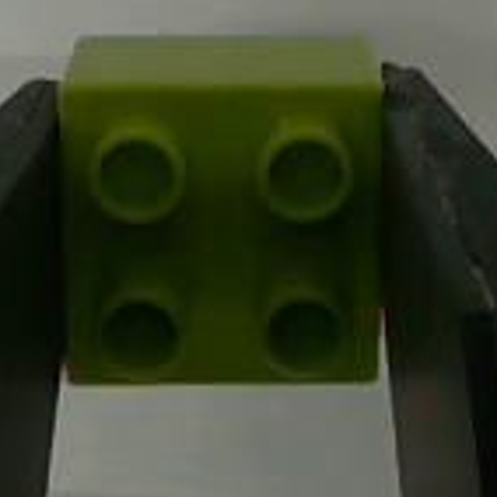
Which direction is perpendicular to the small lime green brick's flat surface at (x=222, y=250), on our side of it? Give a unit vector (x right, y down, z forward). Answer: x=-0.02, y=0.35, z=-0.94
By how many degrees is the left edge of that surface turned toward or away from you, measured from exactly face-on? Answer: away by 2°
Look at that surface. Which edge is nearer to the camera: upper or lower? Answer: upper
